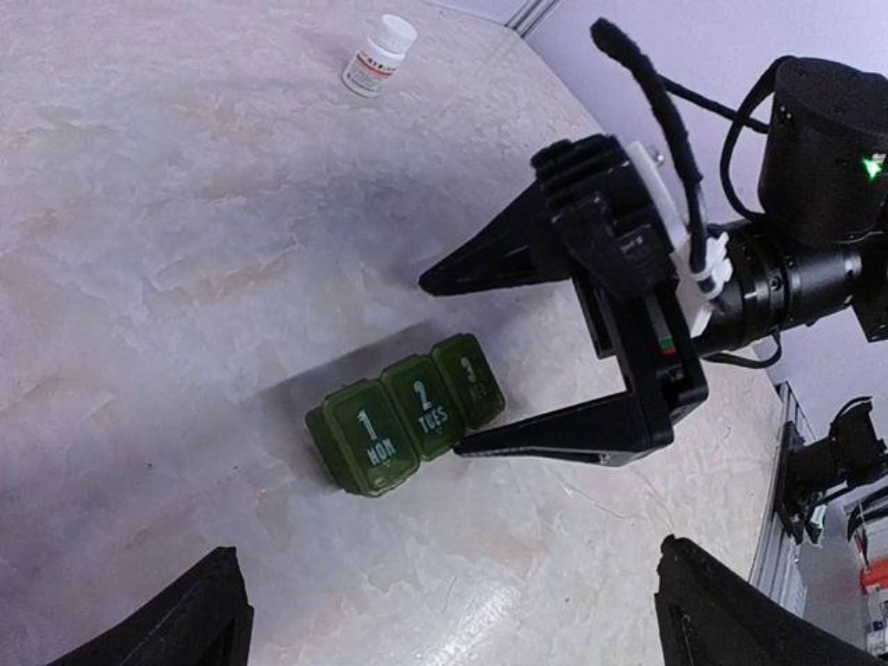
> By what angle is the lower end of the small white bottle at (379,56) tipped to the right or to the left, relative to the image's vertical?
Left by 36°.
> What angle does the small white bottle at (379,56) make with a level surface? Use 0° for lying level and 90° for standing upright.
86°.
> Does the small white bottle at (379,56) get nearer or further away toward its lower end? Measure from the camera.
Further away.
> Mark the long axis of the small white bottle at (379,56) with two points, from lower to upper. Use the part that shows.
(353,92) and (405,20)
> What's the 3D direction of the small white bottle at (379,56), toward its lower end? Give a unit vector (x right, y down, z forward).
(-0.60, 0.49, 0.64)
